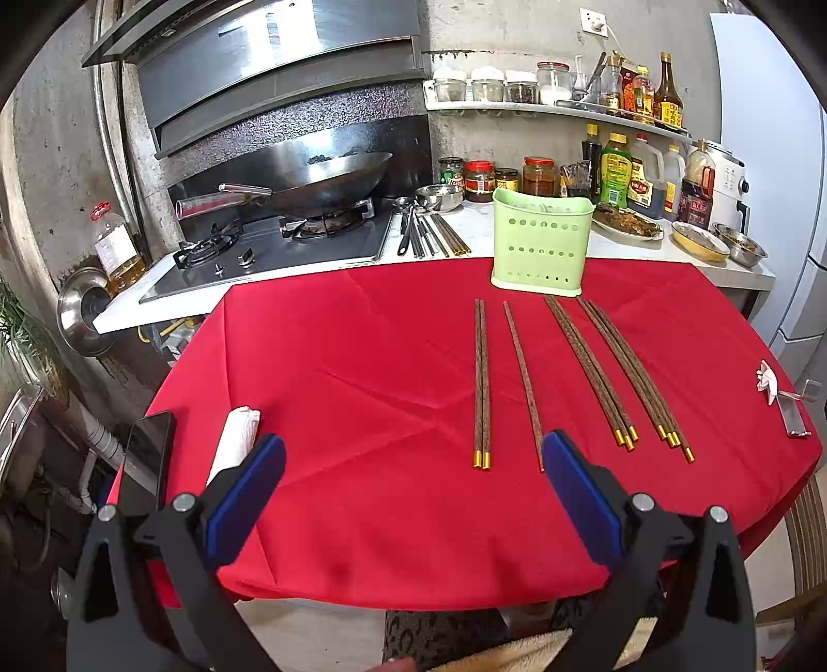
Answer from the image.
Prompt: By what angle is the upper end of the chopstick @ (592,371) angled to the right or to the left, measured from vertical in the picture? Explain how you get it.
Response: Ends: upper (547,294); lower (631,451)
Result: 28 degrees to the left

